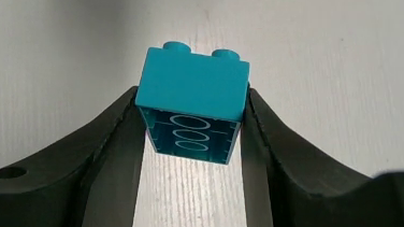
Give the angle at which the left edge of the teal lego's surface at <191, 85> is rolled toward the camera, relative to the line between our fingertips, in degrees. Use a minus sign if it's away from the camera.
3
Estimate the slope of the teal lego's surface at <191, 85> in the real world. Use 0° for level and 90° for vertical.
13 degrees
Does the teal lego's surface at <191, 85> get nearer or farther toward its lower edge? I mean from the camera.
nearer
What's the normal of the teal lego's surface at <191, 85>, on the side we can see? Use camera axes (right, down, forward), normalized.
[0.03, -0.22, -0.98]
